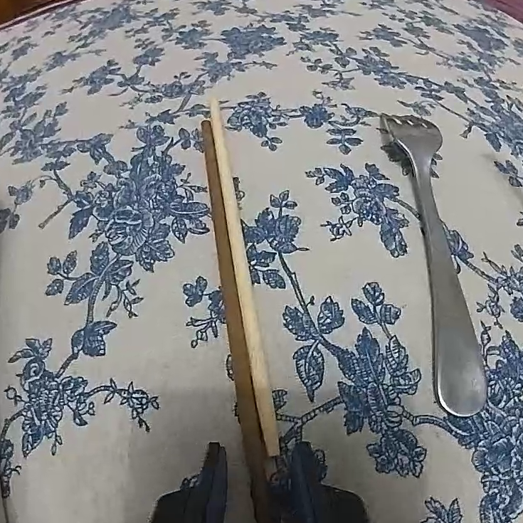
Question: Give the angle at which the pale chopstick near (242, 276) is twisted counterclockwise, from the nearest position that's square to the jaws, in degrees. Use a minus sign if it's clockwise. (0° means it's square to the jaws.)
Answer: 12

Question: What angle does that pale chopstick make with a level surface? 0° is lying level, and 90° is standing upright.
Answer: 1°

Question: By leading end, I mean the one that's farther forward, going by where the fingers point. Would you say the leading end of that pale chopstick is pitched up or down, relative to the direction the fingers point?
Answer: up

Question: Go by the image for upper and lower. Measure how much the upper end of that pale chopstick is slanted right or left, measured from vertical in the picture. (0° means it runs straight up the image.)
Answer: 10° left

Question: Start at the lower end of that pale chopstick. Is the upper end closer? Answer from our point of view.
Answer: no

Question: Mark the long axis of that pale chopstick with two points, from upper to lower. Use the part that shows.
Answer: (212, 96) and (273, 457)

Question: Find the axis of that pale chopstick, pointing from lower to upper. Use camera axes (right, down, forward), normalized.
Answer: x=-0.16, y=-0.78, z=0.61

